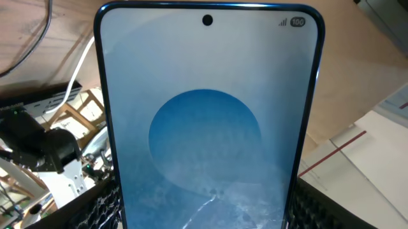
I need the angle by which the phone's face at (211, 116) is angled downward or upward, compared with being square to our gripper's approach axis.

9 degrees up

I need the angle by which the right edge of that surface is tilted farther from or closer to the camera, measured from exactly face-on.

1 degree closer

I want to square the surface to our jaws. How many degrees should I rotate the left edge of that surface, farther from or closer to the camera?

Turn it 2 degrees closer to the camera

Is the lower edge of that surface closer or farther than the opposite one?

Farther

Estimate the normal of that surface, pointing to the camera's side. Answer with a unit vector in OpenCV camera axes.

(-0.05, 0.29, -0.96)

